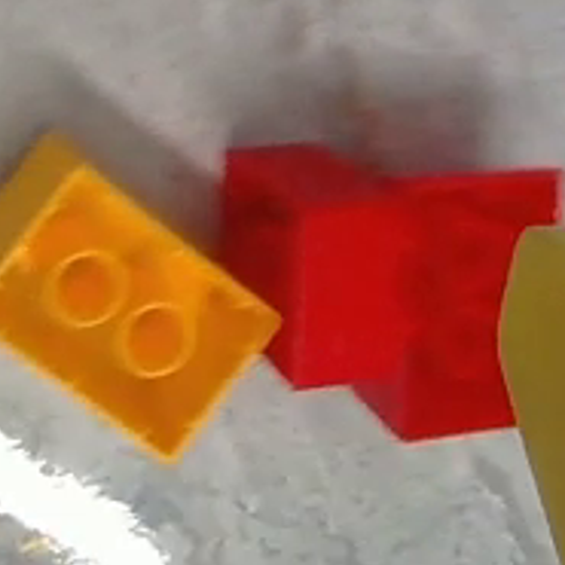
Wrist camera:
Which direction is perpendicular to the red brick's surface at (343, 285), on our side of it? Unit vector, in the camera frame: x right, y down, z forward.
(0.42, 0.39, -0.82)
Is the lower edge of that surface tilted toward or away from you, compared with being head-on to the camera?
away
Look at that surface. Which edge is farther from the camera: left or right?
right
